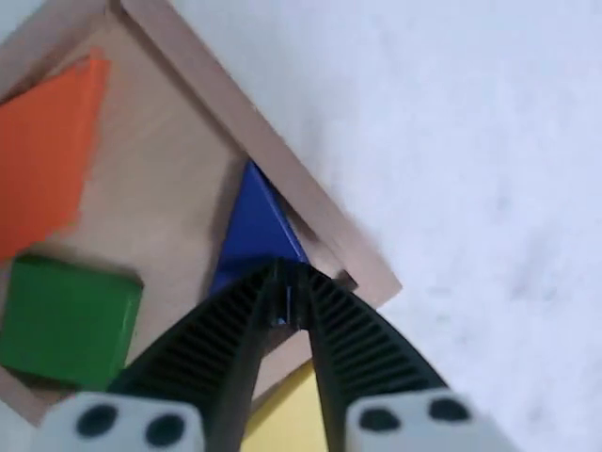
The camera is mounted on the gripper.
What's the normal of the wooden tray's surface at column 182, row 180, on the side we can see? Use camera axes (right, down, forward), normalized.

[-0.05, 0.26, -0.96]

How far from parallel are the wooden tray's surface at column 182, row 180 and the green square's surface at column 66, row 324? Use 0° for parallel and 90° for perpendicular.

3 deg

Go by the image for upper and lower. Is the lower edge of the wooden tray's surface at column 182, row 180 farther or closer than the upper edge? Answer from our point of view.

Farther

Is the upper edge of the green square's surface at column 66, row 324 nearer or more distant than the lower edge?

Nearer

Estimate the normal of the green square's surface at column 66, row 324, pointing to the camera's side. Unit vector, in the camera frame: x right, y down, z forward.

[0.00, 0.22, -0.98]

